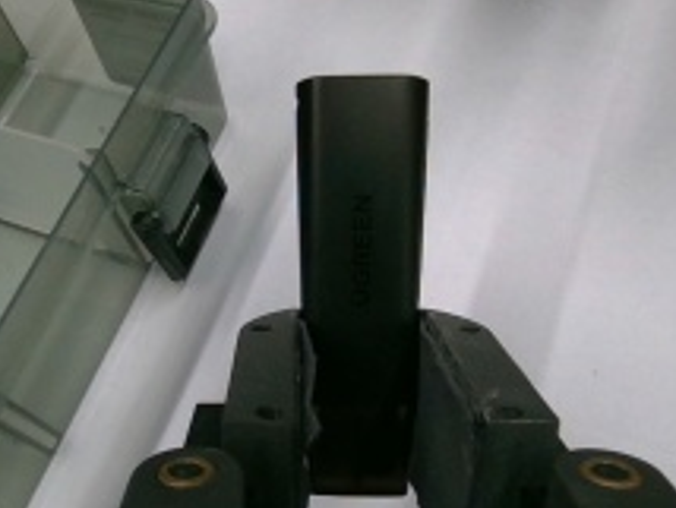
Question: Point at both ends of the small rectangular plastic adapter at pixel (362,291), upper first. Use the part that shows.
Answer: (360,75) and (364,494)

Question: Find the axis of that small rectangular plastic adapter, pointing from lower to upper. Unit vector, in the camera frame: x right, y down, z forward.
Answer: [-0.02, -1.00, -0.08]

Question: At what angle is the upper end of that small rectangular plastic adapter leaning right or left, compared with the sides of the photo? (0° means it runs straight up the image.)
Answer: 1 degree left

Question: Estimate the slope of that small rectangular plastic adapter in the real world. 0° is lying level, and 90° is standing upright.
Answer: 35 degrees

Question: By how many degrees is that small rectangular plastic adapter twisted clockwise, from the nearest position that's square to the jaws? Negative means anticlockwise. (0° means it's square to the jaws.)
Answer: -2

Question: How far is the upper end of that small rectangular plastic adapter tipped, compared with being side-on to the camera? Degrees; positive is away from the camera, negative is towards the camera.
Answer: -9

